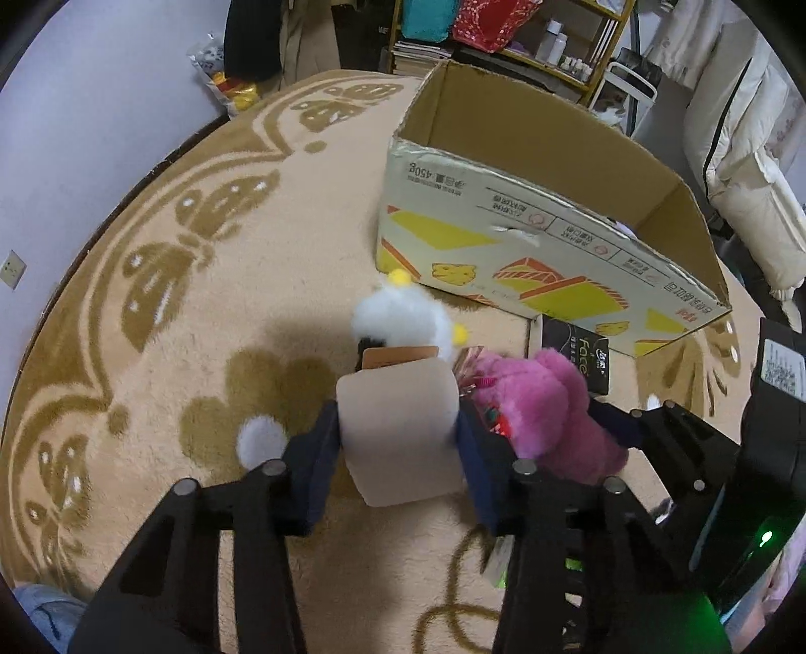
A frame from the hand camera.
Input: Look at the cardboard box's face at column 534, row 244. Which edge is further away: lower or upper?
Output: the lower edge
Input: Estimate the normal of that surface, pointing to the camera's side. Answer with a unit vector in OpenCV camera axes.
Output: [-0.25, 0.90, -0.36]
